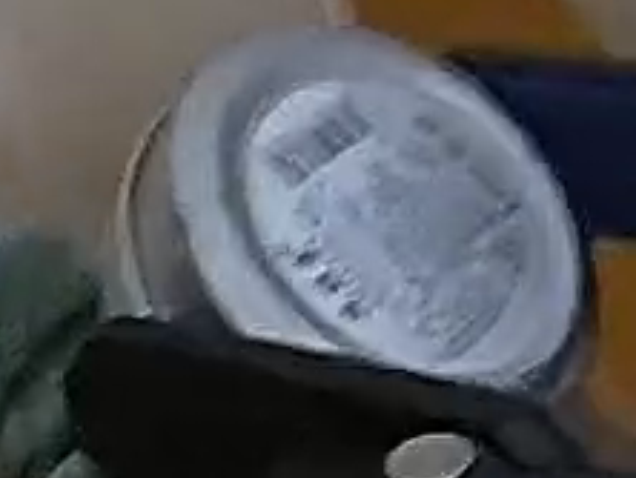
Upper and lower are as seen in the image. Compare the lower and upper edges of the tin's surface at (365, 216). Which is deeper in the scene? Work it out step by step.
Normal (right, down, forward): [0.37, -0.59, -0.72]
Result: upper
